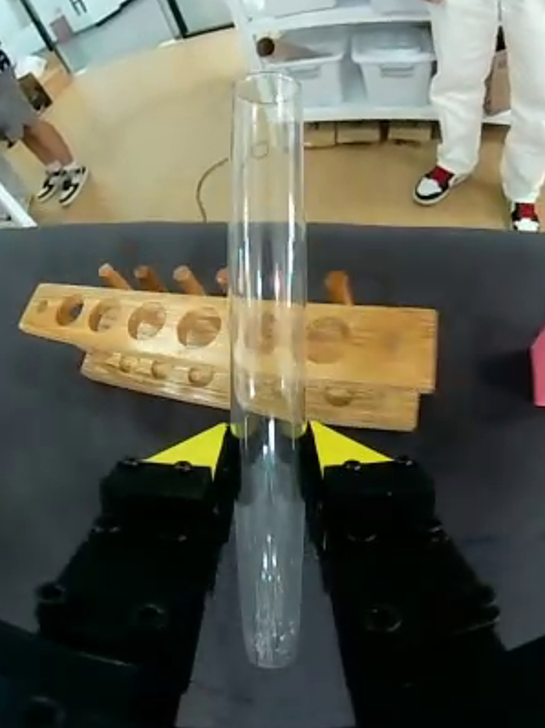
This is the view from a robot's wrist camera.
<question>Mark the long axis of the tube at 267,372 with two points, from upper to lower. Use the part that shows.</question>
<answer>267,68 and 273,668</answer>
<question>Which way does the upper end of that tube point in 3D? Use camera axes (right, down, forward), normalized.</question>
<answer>[-0.01, -1.00, -0.01]</answer>
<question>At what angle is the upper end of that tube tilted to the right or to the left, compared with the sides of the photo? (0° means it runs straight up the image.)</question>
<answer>To the left by 1°</answer>
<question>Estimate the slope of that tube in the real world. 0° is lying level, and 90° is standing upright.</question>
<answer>21°</answer>
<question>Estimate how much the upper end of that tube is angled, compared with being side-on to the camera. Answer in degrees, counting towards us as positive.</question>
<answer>3</answer>
